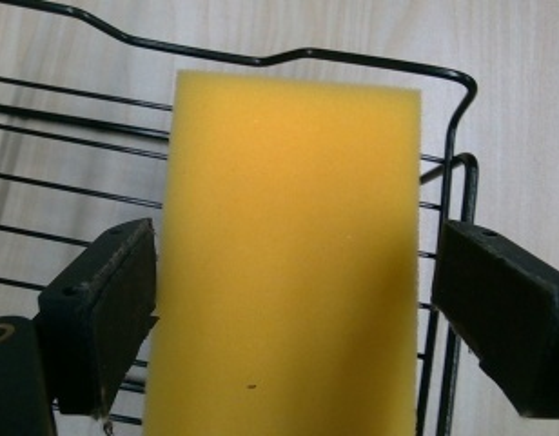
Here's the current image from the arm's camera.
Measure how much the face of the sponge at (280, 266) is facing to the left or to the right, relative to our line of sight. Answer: right by 3 degrees
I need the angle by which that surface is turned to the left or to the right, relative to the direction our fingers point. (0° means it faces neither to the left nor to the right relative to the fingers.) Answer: right by 1 degree
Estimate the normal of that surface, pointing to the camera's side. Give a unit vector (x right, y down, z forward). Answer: (0.06, -0.11, -0.99)
